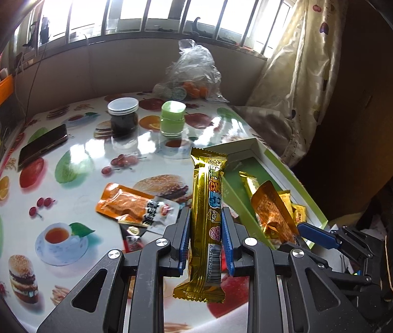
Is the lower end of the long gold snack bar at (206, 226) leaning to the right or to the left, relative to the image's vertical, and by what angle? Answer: To the left by 2°.
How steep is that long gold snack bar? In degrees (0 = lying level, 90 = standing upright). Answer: 11°.
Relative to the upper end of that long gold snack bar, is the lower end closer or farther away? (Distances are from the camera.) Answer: Closer.
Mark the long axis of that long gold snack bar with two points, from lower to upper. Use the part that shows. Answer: (203, 301) and (208, 148)
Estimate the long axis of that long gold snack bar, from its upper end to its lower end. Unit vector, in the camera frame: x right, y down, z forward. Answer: x=-0.06, y=0.84, z=-0.54
